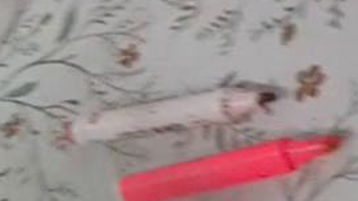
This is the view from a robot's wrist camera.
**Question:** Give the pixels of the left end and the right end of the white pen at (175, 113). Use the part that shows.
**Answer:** (70, 131) and (277, 96)

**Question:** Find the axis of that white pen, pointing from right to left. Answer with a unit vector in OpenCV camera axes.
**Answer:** x=-0.78, y=0.13, z=0.61

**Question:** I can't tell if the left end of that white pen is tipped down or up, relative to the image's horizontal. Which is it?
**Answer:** Down.

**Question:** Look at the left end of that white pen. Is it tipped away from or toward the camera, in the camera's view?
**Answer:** Away.

